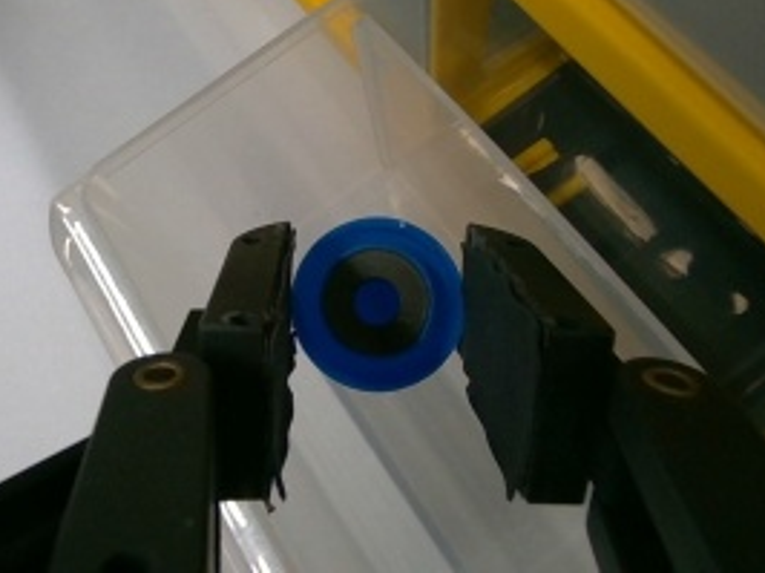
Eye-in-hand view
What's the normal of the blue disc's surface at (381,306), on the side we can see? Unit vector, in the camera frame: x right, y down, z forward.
(0.08, -0.16, -0.98)

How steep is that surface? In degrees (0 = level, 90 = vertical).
11 degrees

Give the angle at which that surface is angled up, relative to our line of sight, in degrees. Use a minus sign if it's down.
7

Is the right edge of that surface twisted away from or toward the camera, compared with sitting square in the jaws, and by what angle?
toward by 2 degrees

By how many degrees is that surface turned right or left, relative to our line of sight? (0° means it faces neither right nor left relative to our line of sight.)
right by 4 degrees

